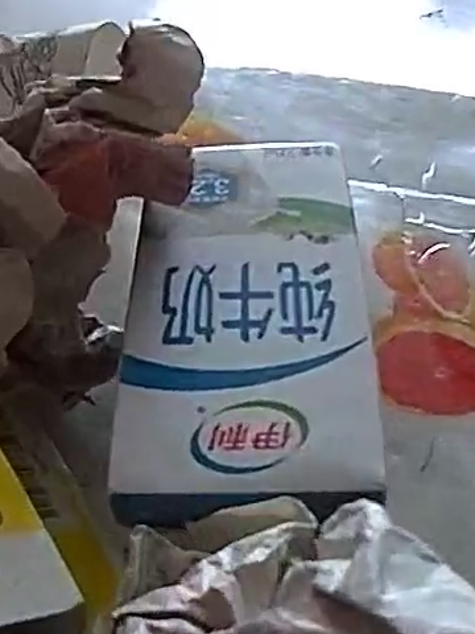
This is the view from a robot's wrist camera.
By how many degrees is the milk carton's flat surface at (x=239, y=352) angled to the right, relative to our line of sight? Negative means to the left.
-4

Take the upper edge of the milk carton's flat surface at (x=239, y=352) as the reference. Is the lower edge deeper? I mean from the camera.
no

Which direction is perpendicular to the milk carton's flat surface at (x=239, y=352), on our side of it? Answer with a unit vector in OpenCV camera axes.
(-0.05, -0.70, -0.71)

